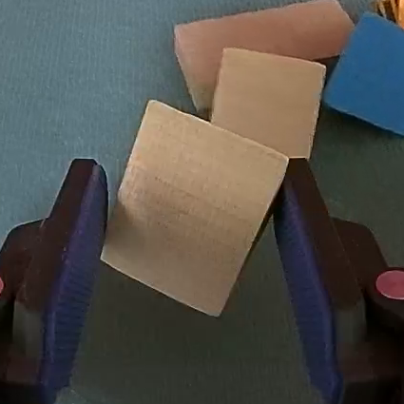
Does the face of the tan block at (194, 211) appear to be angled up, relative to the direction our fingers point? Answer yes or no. Yes
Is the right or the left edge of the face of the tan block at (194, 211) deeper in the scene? Left
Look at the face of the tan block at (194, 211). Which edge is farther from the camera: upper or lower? Lower
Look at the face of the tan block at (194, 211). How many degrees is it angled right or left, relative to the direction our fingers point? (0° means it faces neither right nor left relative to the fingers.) Left by 20 degrees
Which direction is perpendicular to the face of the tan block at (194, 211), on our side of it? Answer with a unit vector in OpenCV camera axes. [-0.31, 0.26, -0.91]
